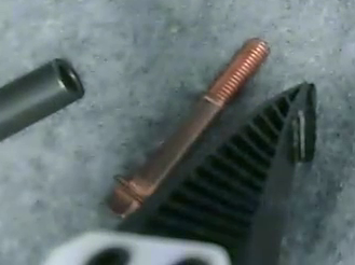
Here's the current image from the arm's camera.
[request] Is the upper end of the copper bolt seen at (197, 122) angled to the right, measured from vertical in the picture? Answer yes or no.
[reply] Yes.
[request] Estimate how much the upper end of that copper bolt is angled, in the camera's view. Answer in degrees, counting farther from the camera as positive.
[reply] 3
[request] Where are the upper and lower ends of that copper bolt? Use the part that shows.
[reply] (264, 41) and (119, 216)
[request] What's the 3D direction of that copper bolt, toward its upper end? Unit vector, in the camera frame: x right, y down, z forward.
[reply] (0.63, -0.78, 0.02)
